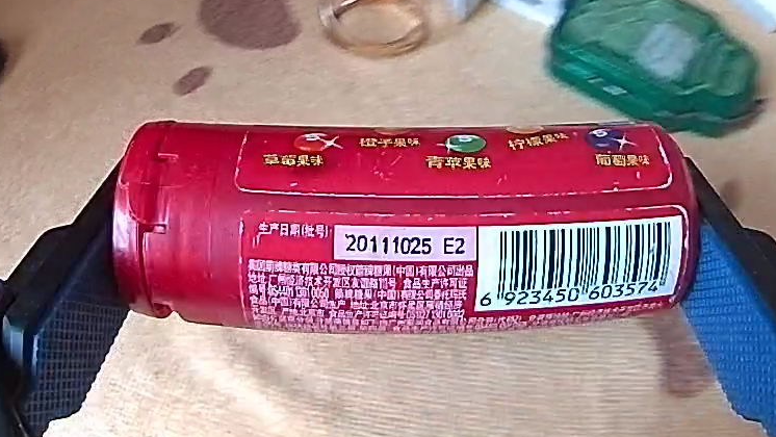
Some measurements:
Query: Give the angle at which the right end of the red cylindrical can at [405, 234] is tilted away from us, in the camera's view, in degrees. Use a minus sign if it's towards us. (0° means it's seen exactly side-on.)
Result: 2
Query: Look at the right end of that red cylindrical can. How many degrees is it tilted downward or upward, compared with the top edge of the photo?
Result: 0 deg.
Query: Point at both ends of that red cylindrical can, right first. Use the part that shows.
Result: [697, 214] and [114, 218]
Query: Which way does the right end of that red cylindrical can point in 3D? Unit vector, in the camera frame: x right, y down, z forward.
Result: x=1.00, y=0.00, z=0.00
